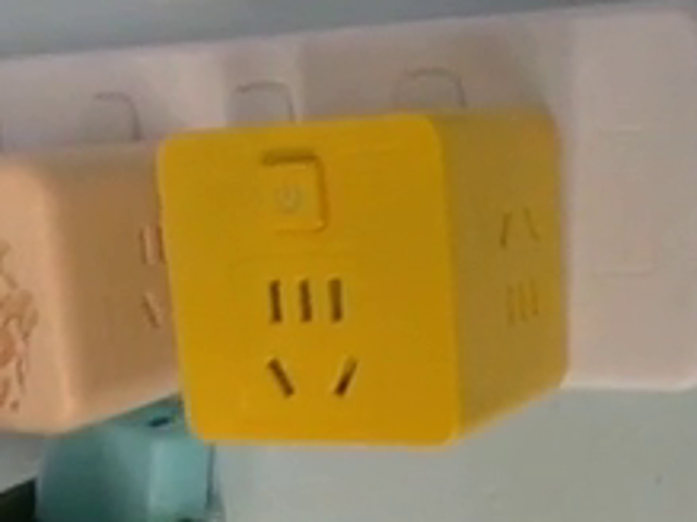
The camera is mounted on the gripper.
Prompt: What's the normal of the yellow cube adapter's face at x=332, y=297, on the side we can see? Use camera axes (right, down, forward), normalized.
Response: (-0.46, 0.10, -0.88)

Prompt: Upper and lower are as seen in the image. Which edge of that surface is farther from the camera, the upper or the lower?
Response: the lower edge

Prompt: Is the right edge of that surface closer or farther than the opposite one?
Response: closer

